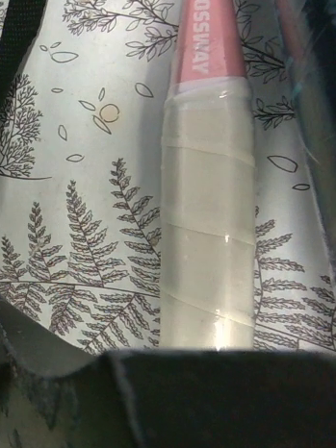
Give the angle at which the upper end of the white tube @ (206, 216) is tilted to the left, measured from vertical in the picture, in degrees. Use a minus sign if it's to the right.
-2
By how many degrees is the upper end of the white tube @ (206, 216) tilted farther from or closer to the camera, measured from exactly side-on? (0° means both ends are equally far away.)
1 deg farther
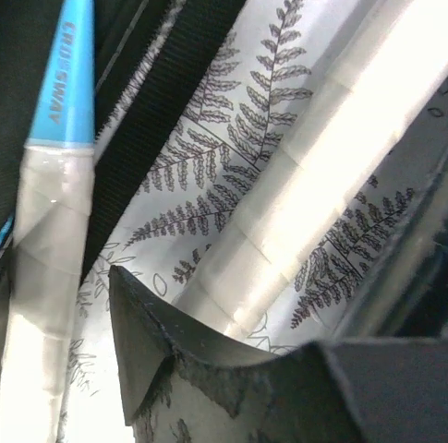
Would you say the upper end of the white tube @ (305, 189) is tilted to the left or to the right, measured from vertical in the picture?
Right
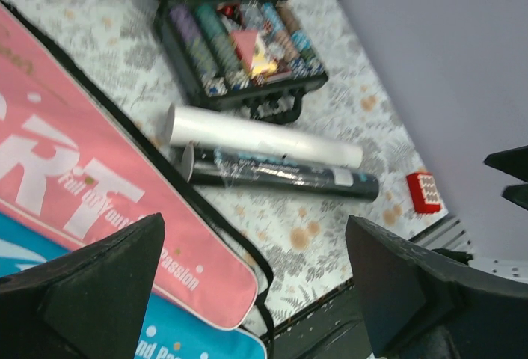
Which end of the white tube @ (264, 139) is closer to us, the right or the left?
Left
